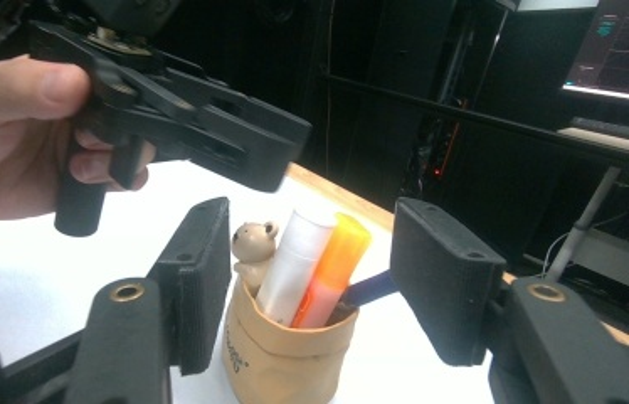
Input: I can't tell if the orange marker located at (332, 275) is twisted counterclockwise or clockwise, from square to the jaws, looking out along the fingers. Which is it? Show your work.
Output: Ends: upper (359, 220); lower (304, 333)
Axis, lower to upper (right, down, forward): (0.39, -0.89, -0.24)
Fingers: (-0.11, -0.31, 0.95)
Result: clockwise
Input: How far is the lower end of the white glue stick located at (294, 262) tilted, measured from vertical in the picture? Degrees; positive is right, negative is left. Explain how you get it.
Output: Ends: lower (270, 319); upper (317, 207)
Result: -23
